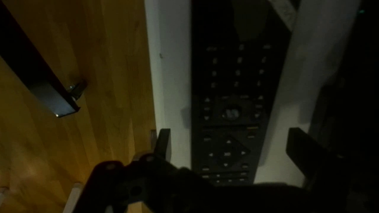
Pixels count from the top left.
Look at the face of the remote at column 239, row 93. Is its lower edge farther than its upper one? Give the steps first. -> Normal (right, down, forward): [0.04, 0.51, -0.86]
Result: yes
